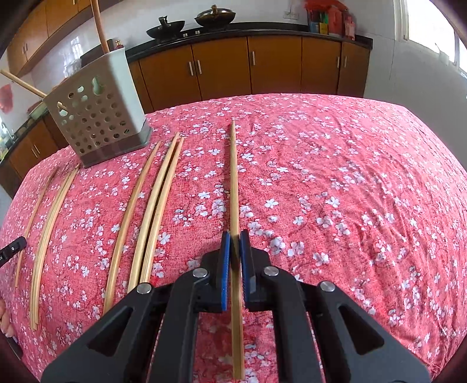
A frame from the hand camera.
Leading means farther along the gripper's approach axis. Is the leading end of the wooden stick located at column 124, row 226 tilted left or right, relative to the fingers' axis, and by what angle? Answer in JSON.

{"direction": "left", "degrees": 2}

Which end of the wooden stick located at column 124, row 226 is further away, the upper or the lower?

Upper.

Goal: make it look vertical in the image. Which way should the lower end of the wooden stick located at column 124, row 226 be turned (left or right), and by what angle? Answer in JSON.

{"turn": "right", "degrees": 17}

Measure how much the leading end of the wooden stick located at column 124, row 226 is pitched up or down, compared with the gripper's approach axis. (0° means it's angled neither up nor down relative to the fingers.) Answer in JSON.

{"direction": "up", "degrees": 35}

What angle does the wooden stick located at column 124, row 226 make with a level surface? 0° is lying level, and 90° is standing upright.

1°.

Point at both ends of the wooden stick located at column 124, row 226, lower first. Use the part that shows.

column 107, row 314 and column 159, row 141

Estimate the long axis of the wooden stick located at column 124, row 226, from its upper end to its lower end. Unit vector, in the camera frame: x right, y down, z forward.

x=0.02, y=0.77, z=-0.64

